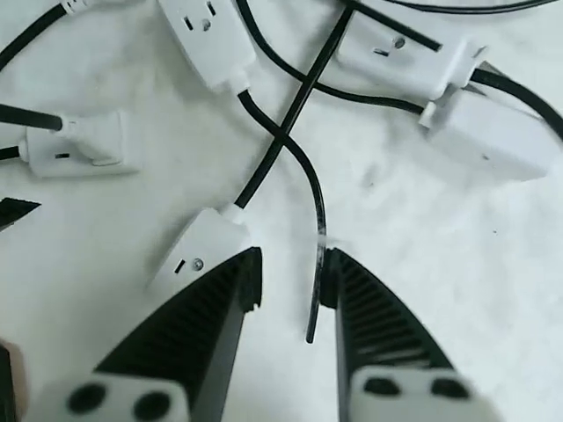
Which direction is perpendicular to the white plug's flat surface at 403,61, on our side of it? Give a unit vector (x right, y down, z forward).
[-0.08, 0.01, -1.00]
